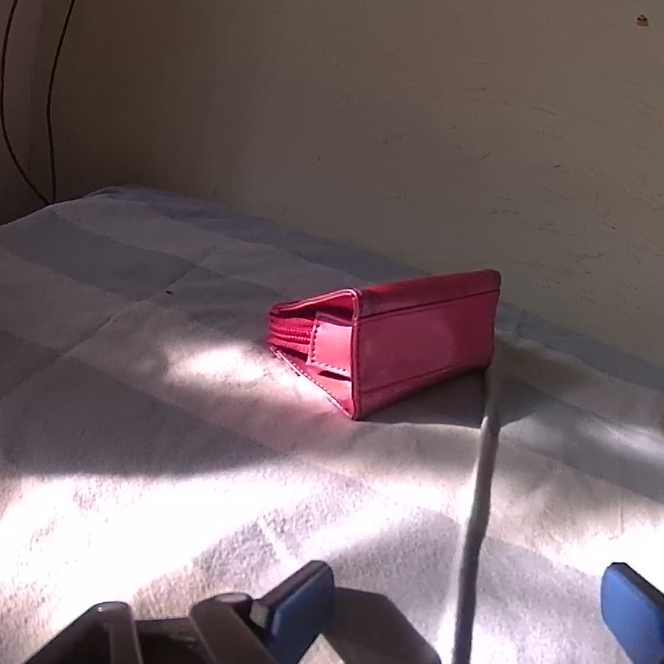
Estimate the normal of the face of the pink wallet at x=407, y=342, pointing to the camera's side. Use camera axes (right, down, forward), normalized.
[0.61, 0.18, -0.77]
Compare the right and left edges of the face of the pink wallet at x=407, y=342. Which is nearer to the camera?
Left.
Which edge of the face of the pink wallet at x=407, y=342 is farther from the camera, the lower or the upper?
Lower.
